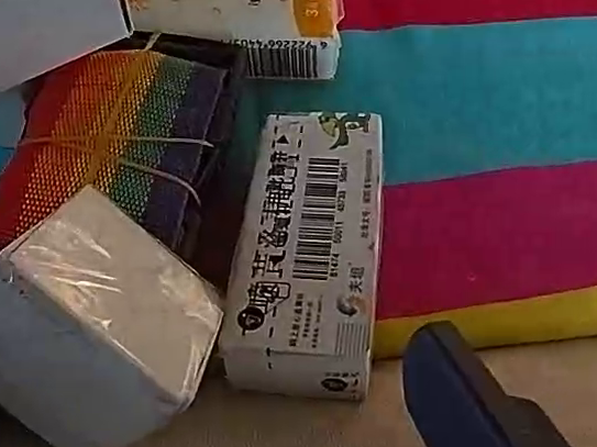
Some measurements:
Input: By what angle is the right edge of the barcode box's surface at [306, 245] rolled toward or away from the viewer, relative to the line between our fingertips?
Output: 15 deg toward
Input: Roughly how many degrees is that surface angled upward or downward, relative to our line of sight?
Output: 32 deg up
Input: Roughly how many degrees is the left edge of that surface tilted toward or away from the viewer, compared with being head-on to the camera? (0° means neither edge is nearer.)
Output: 6 deg away
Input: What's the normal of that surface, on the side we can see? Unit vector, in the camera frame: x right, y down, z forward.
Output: x=-0.09, y=-0.56, z=-0.82
